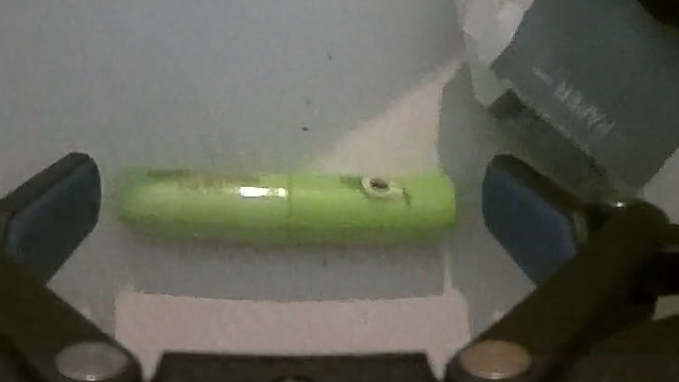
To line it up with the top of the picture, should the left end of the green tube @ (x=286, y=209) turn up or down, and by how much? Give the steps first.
Ends: left (x=118, y=202); right (x=455, y=208)
Result: turn it 1° down
